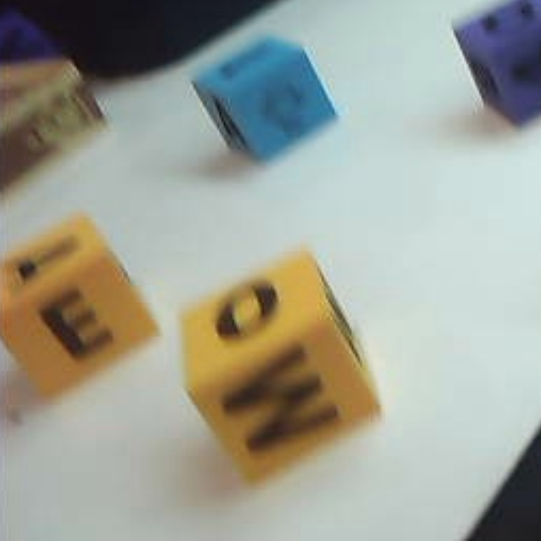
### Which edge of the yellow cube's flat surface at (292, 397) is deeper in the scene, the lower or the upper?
lower

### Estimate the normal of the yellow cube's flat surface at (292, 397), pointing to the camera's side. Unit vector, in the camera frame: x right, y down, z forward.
[0.16, 0.45, -0.88]

